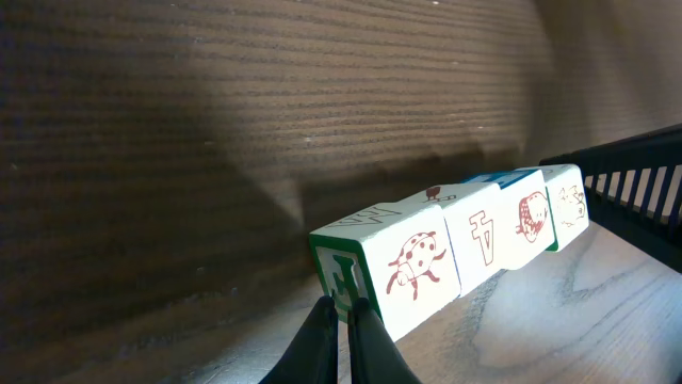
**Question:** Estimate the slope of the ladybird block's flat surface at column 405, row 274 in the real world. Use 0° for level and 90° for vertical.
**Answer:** 4 deg

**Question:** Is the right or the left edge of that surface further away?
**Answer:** the right edge

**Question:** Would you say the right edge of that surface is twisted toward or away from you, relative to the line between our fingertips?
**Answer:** away from me

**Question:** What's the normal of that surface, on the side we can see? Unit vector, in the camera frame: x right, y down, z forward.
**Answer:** x=0.49, y=-0.05, z=-0.87

